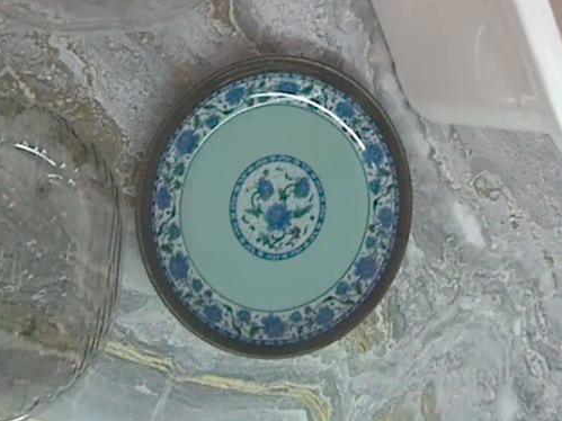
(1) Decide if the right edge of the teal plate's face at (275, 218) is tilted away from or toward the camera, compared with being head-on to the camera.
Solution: Away
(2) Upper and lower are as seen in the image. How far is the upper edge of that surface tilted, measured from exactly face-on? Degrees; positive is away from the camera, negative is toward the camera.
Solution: -5
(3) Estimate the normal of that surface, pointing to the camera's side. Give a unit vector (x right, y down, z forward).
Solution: [0.26, 0.07, -0.96]
